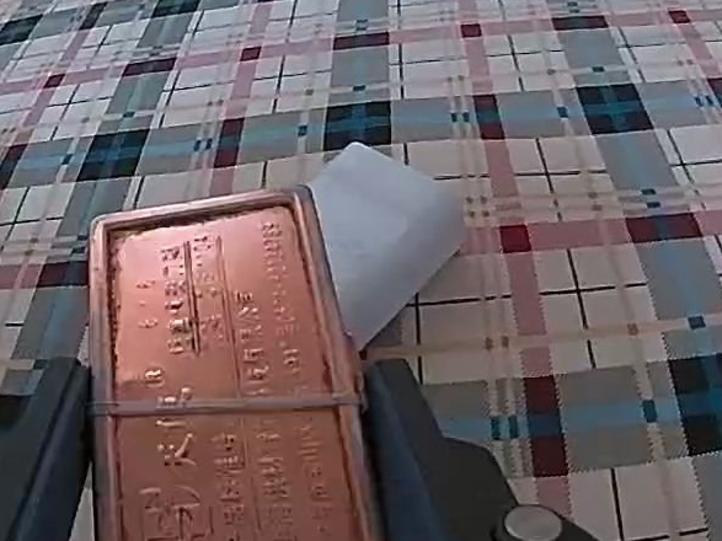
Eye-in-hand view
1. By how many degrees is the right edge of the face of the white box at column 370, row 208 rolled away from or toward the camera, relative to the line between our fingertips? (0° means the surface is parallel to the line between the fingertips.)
toward by 15°
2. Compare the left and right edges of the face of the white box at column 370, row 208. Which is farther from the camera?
left
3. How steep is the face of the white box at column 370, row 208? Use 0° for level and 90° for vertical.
3°
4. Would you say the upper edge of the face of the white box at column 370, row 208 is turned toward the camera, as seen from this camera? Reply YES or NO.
NO
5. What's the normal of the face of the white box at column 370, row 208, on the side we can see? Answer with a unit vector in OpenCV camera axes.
(-0.13, -0.63, -0.77)
